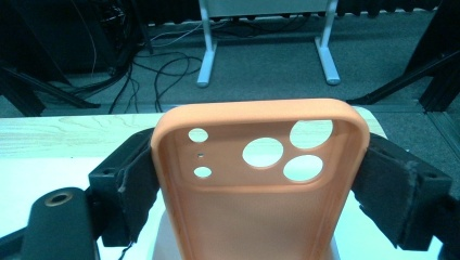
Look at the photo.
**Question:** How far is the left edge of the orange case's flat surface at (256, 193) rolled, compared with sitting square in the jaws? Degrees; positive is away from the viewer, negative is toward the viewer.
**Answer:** 1

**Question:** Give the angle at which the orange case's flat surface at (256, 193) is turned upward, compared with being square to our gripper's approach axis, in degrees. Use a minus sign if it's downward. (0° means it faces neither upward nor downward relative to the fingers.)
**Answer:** -11

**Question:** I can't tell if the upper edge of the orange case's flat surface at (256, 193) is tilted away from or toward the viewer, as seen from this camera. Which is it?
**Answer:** toward

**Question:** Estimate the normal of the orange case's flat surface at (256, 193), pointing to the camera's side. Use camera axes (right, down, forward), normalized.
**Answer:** [-0.02, 0.48, -0.88]

